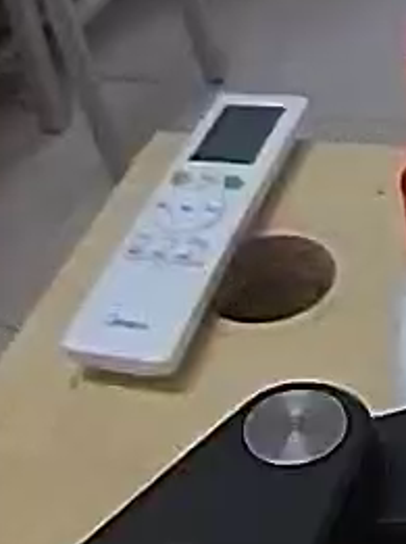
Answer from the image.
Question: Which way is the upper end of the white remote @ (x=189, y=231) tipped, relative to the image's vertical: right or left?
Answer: Right.

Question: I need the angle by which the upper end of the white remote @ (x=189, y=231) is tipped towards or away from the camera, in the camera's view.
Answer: 44 deg away from the camera.

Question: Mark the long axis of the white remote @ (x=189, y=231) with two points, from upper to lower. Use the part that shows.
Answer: (x=280, y=82) and (x=104, y=381)

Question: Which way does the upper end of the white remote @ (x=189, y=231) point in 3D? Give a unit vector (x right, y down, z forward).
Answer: [0.38, -0.64, 0.67]

